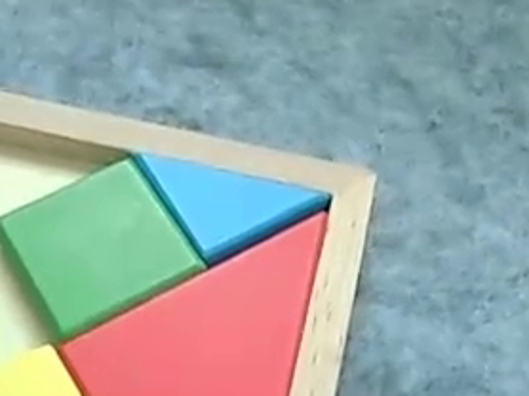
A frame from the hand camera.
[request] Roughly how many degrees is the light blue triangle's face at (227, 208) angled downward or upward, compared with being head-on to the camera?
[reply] 37° upward
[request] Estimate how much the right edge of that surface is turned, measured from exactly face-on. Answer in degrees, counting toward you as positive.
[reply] -3
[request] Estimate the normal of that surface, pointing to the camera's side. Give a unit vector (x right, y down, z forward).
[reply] x=0.08, y=-0.61, z=-0.79
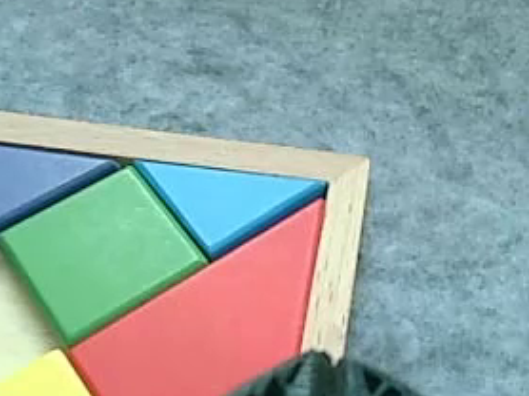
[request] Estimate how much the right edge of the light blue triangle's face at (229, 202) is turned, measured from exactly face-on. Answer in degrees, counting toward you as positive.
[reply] 4
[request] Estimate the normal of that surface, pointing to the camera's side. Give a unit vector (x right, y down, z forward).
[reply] x=-0.03, y=-0.61, z=-0.79
